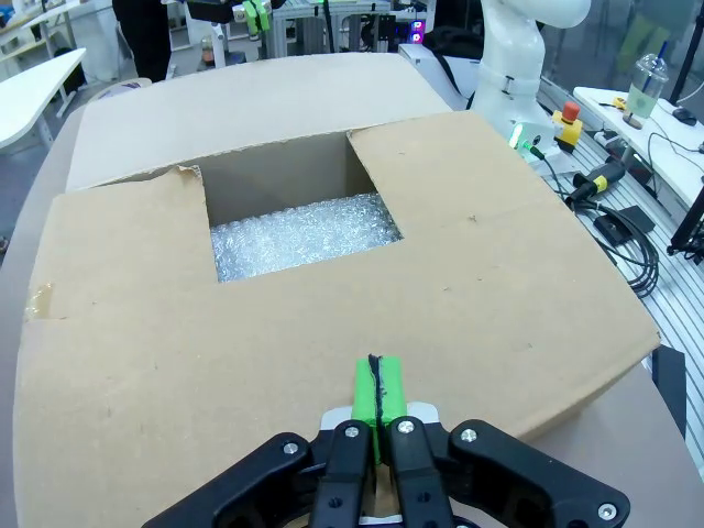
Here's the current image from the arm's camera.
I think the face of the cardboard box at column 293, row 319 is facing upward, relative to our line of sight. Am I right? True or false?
true

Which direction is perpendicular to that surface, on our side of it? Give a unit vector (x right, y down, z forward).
(0.02, -0.66, -0.75)

